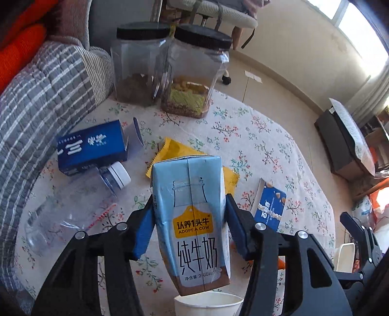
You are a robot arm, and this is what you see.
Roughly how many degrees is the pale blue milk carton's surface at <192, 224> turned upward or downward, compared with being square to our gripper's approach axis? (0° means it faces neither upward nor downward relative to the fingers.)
up by 20°

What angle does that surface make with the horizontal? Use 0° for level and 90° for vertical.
24°

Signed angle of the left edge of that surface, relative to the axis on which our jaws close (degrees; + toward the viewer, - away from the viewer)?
8

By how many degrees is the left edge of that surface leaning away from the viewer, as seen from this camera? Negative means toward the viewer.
-9

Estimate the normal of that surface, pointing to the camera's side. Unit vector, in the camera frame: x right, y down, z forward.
x=0.16, y=-0.10, z=-0.98

